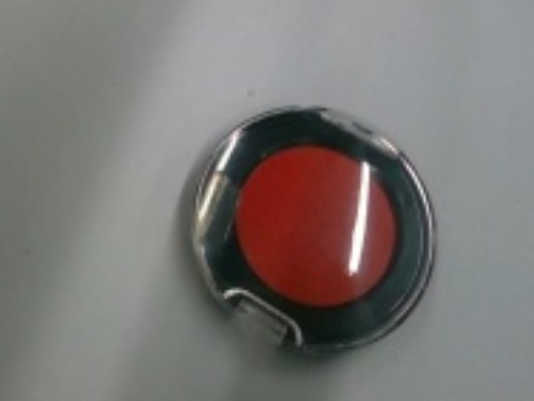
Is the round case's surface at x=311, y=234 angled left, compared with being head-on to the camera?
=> no
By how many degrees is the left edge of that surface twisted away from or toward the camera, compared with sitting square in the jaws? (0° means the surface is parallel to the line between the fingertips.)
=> 5° toward
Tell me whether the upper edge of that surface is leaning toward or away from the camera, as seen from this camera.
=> away
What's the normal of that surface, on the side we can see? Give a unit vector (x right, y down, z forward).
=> (0.13, -0.30, -0.94)
